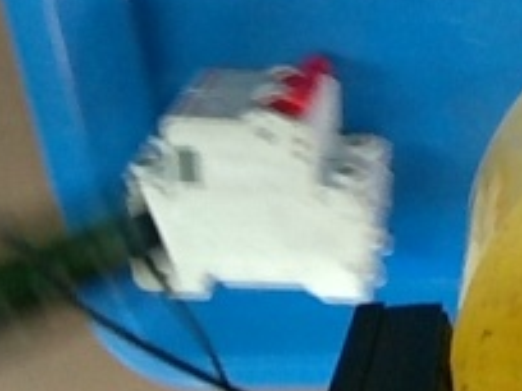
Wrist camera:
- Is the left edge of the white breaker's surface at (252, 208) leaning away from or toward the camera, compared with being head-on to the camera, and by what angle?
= 16 degrees away.
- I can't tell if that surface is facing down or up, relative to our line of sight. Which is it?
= Down.
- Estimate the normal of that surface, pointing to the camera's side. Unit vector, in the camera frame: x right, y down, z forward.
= (-0.22, 0.52, -0.82)
